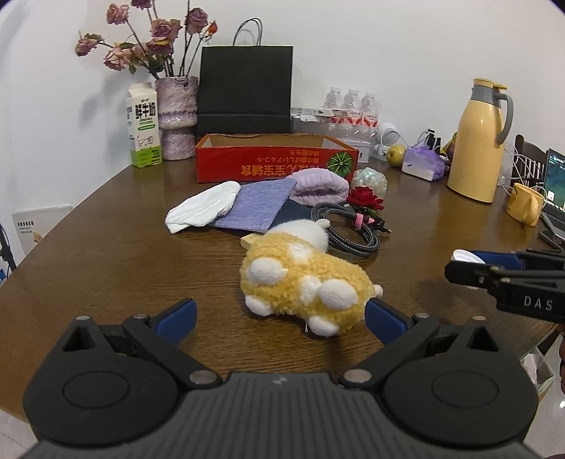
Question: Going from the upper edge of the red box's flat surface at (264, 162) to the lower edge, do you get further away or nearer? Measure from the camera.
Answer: further away

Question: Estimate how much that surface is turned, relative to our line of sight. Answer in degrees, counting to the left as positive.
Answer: -6

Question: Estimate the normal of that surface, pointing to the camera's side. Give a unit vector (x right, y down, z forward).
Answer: x=0.17, y=0.50, z=-0.85

